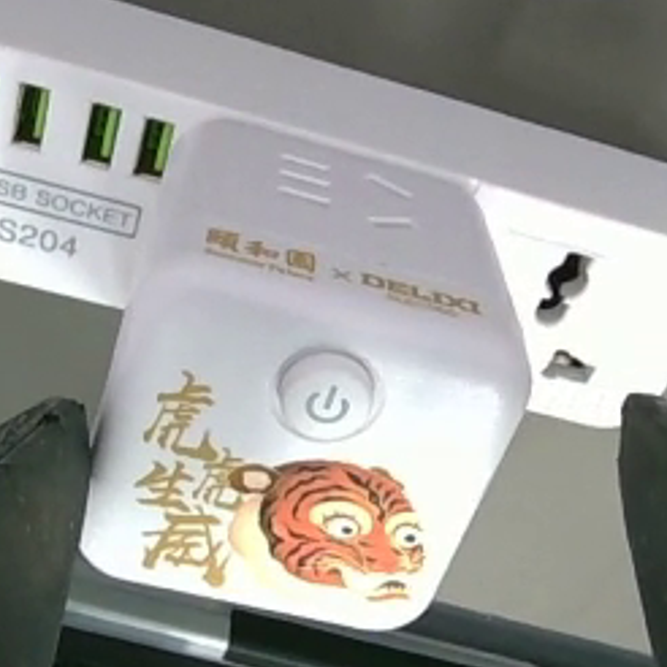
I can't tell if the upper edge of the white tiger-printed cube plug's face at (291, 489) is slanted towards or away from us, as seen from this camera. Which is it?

towards

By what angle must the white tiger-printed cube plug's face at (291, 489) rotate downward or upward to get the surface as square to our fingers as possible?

turn it 25 deg down

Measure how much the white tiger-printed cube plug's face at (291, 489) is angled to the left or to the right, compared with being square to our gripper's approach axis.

4 deg right

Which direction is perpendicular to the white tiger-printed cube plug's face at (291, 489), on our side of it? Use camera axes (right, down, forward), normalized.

(0.04, 0.46, -0.89)

